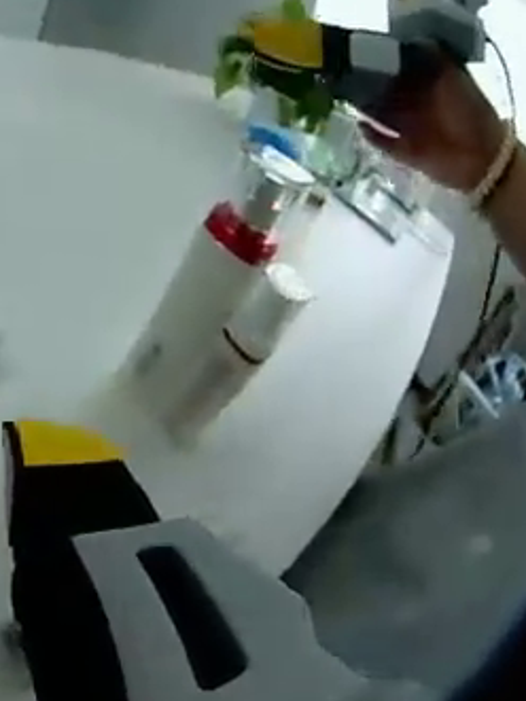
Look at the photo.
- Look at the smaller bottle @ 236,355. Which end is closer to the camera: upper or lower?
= The upper end
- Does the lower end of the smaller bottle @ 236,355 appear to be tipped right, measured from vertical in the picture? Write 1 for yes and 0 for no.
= 0
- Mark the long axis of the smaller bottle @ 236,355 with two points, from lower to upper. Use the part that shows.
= 170,436 and 294,269
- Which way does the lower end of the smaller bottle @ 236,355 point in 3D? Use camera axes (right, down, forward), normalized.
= x=-0.53, y=0.68, z=0.51
